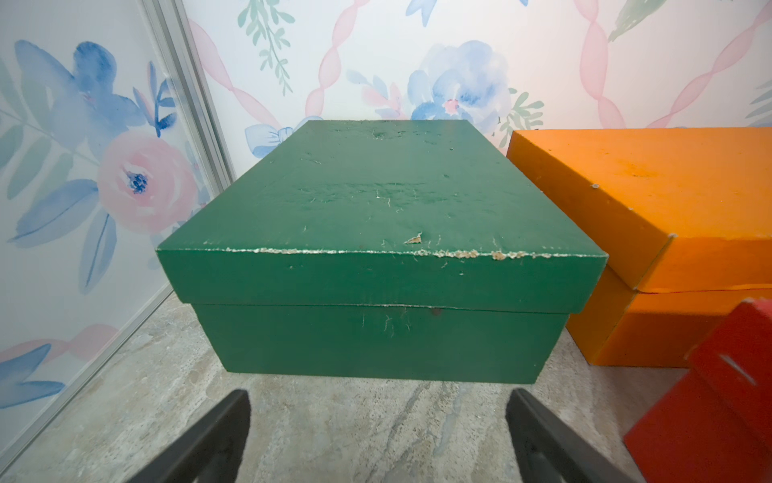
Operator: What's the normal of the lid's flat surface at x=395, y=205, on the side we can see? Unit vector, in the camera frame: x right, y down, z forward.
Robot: (-0.01, -0.83, -0.55)
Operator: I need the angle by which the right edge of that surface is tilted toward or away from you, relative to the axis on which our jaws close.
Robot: 1° toward
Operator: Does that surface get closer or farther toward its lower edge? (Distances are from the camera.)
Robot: closer
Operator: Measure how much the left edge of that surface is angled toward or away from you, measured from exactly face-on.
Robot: 0°
